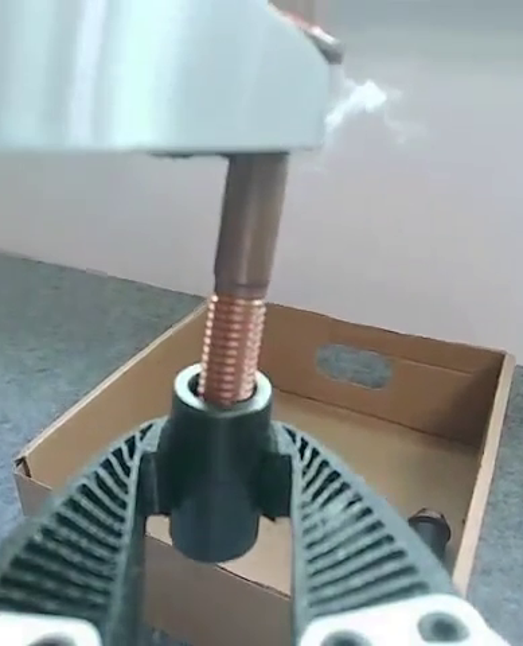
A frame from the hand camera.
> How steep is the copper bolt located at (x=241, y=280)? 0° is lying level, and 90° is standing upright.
76°.
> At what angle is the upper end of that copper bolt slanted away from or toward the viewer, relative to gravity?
Away by 7°.
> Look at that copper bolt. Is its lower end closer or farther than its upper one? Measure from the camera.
Farther.
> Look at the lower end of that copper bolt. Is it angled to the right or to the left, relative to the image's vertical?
Left.
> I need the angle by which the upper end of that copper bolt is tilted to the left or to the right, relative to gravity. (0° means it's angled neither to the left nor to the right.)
Right by 12°.
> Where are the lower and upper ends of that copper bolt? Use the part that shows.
(x=222, y=407) and (x=260, y=150)
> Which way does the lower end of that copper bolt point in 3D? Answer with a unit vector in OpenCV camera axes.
x=-0.15, y=0.93, z=0.34
